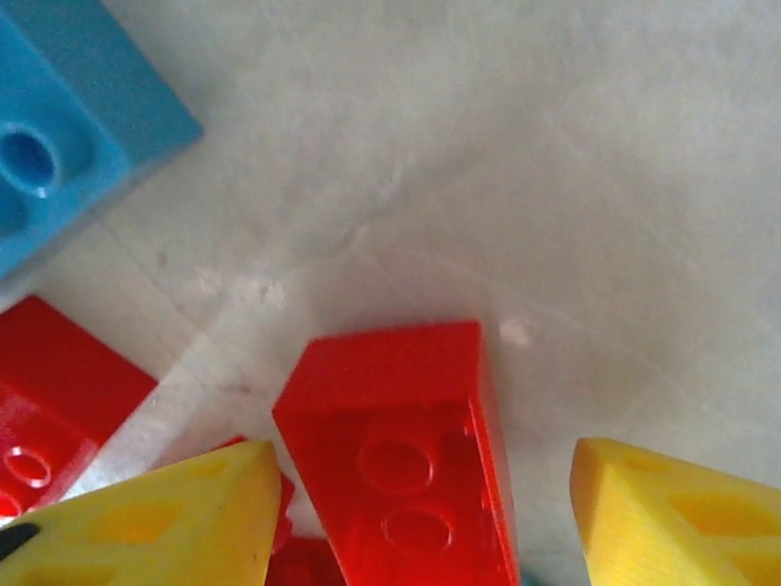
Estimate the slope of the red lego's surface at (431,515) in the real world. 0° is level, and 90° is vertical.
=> 4°
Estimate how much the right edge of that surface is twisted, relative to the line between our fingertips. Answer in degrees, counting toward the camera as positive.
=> 6
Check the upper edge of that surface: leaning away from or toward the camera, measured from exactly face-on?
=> toward the camera
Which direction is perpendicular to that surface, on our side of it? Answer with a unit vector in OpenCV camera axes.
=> [-0.15, 0.44, -0.89]
